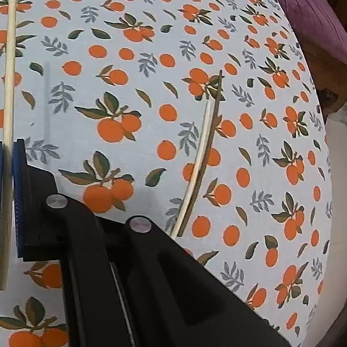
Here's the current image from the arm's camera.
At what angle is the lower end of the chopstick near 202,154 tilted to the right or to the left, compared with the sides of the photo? 14 deg left
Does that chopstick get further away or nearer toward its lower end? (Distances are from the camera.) Nearer
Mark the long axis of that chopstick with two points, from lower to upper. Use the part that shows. 175,237 and 216,69
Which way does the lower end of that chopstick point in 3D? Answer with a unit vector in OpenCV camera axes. [-0.27, 0.85, -0.44]
